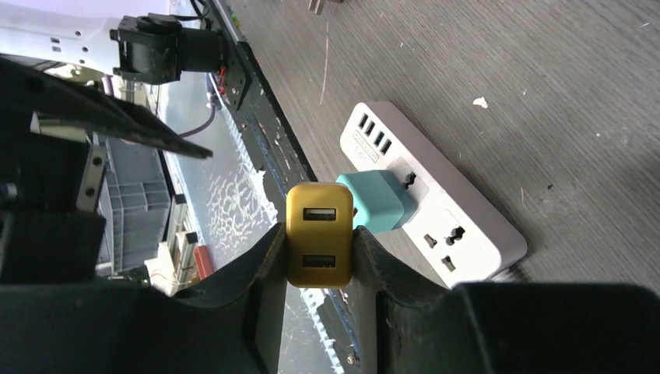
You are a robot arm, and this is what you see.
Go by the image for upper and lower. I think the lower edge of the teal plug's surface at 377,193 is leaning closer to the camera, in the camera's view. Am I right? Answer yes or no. yes
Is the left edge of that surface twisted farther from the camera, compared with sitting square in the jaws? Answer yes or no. no
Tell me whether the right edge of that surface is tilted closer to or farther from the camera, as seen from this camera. farther
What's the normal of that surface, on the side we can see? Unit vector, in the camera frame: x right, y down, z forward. x=0.37, y=-0.66, z=-0.65
